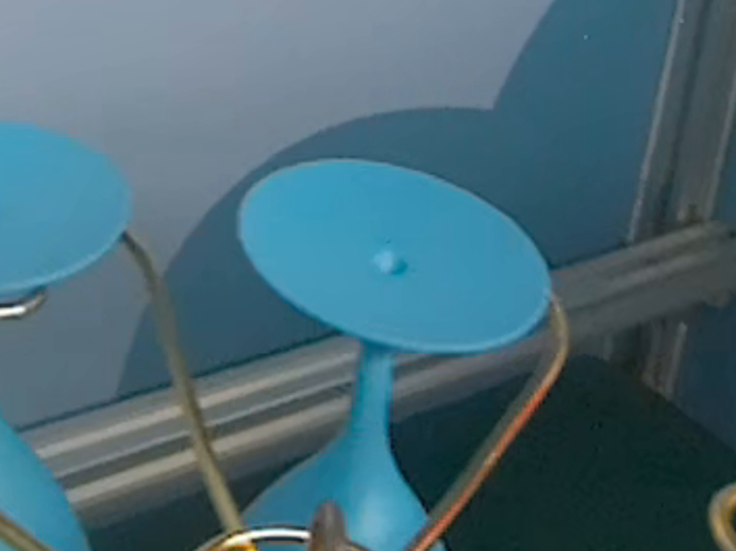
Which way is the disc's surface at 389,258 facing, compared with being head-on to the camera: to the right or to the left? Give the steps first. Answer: Normal (right, down, forward): x=0.17, y=-0.83, z=-0.53
Result: Right
